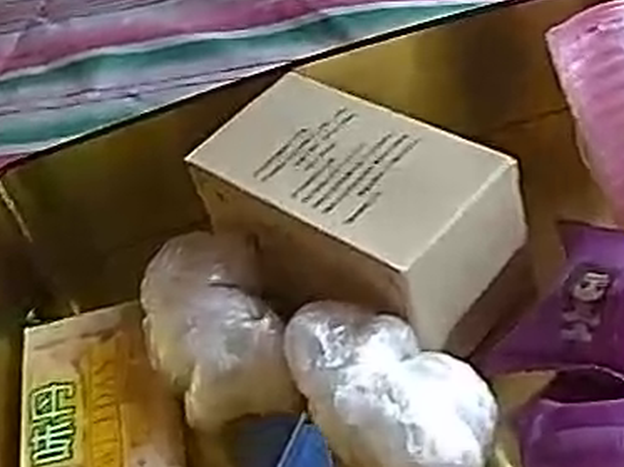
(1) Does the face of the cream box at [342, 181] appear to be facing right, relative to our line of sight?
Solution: no
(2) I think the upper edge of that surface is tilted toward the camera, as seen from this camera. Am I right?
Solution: no
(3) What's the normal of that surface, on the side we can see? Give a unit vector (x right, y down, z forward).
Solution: [-0.28, -0.68, -0.68]
